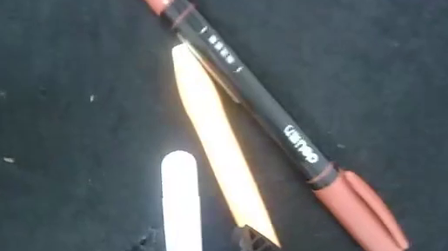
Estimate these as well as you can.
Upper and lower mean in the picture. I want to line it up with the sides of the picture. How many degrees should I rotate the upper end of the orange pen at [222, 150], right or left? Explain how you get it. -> Ends: upper [176, 45]; lower [266, 250]
Result: Turn it 24 deg right
